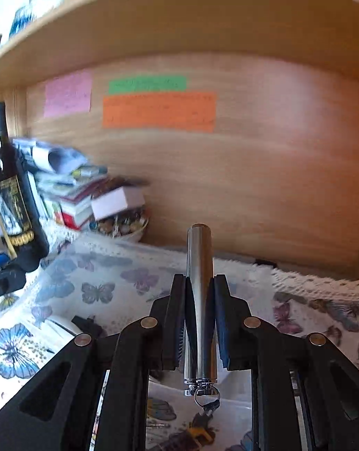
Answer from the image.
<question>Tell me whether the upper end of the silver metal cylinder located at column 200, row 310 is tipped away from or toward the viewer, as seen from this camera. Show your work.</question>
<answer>Ends: upper column 199, row 224; lower column 200, row 395
Axis, lower to upper (right, down, forward): (0.06, -0.72, 0.69)
Result: Away.</answer>
